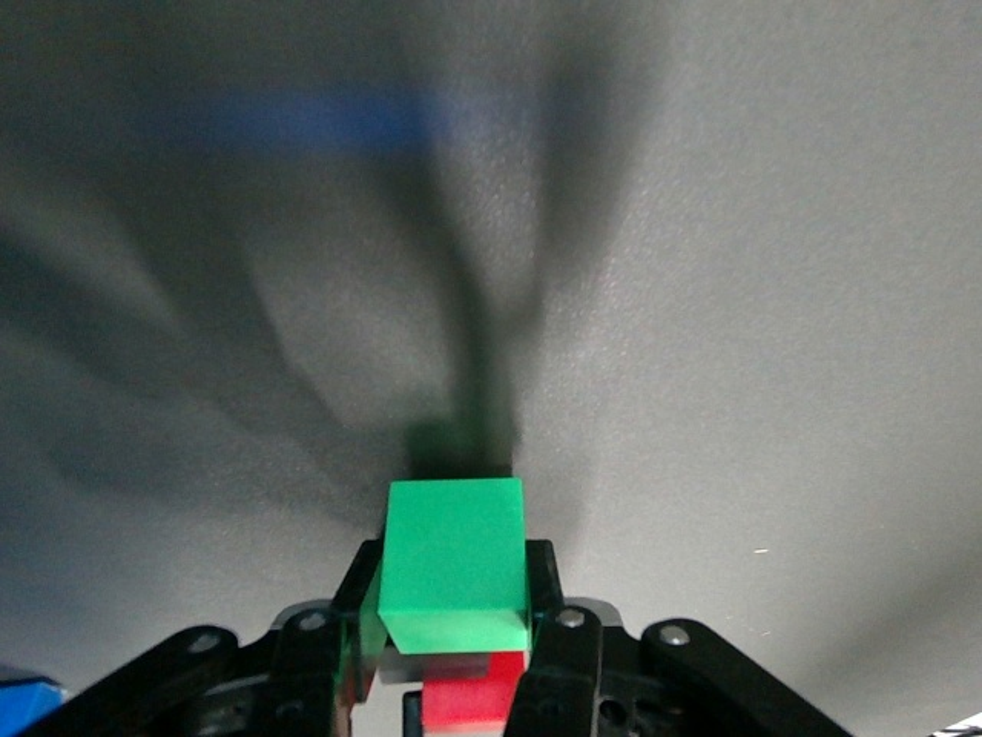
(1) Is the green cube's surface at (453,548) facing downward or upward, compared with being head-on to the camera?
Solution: Up.
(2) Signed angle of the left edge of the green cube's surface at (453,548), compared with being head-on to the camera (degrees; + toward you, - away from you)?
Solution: -3
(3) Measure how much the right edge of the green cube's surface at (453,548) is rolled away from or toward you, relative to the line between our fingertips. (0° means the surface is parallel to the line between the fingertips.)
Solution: 2 deg away.
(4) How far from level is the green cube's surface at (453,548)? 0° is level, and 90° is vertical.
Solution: 89 deg.
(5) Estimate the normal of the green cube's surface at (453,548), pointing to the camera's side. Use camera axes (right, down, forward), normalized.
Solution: (0.01, -0.69, -0.72)
